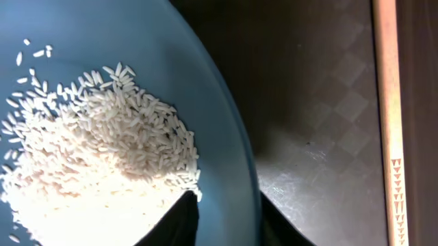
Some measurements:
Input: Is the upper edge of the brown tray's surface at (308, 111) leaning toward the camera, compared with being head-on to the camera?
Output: Yes
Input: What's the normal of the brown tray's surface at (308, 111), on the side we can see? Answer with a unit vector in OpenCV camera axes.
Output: [-0.08, 0.19, -0.98]
